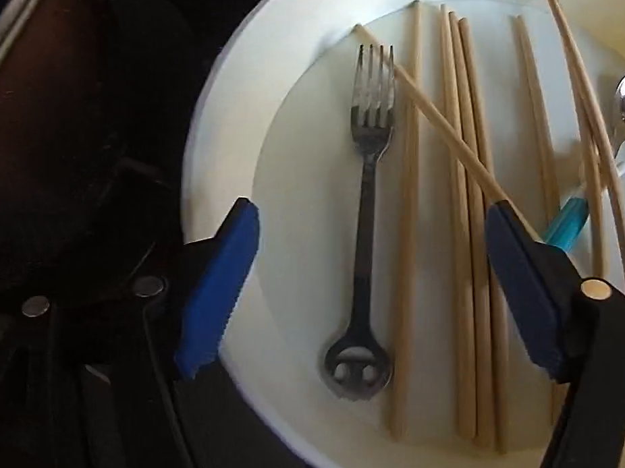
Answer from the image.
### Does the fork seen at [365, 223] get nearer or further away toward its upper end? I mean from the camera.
Further away.

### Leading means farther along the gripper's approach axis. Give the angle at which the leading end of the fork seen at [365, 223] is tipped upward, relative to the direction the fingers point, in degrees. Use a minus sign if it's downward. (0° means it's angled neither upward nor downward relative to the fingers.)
43

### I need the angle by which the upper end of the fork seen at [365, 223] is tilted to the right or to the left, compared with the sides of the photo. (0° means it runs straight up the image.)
4 degrees right.

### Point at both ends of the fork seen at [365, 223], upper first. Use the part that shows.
[377, 45] and [353, 399]

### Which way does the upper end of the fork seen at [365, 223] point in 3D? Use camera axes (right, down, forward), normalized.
[0.11, -0.97, 0.22]

